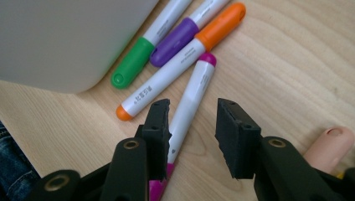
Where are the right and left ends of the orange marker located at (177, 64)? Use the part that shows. (244, 5) and (118, 117)
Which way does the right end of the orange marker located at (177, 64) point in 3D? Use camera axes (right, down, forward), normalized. [0.75, -0.66, -0.03]
